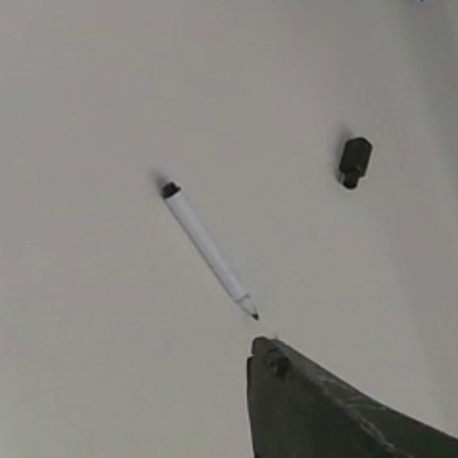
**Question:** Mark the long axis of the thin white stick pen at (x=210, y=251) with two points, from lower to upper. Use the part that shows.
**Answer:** (x=257, y=319) and (x=165, y=184)

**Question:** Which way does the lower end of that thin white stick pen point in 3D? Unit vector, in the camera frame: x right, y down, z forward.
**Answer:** [0.52, 0.79, 0.32]

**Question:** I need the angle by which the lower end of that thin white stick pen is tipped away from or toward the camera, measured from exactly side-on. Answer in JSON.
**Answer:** {"direction": "away", "degrees": 20}

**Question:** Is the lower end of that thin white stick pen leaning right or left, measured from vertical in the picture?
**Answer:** Right

